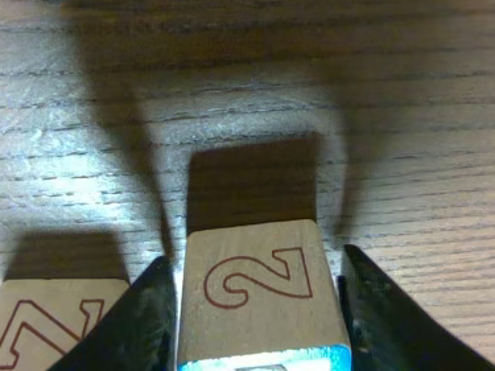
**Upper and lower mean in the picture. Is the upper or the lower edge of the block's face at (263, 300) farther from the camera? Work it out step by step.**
Normal (right, down, forward): x=-0.06, y=-0.74, z=-0.67
Result: Upper

